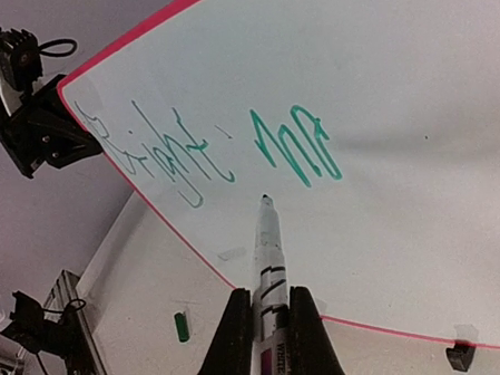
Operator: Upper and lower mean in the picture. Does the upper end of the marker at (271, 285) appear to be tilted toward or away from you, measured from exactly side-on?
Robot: Away
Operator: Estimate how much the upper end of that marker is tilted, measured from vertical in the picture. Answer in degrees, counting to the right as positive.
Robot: -3
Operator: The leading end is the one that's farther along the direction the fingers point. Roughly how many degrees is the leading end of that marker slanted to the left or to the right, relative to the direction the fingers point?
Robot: Left by 2 deg
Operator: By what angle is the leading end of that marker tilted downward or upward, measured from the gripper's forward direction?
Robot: Down by 17 deg
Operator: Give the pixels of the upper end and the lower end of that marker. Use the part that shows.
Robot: (266, 195) and (275, 374)
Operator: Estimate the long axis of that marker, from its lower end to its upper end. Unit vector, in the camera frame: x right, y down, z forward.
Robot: x=0.03, y=-0.37, z=0.93
